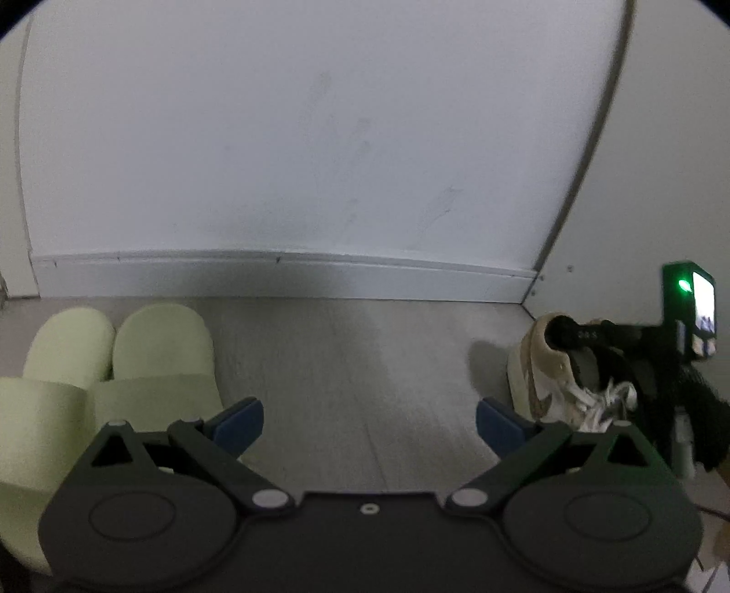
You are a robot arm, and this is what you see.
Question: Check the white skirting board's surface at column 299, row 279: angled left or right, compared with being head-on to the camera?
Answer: Right.

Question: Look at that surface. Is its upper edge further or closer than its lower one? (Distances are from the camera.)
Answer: Closer.

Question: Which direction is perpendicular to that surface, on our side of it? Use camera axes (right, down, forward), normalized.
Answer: x=0.28, y=0.54, z=-0.80

